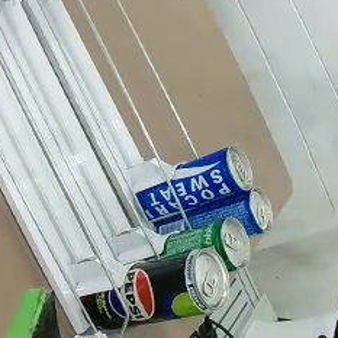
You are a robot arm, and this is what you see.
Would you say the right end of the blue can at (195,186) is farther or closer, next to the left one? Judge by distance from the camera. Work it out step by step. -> Ends: right (249,164); left (141,208)
Axis, left to right (right, down, forward): (0.78, -0.35, -0.51)
Result: closer
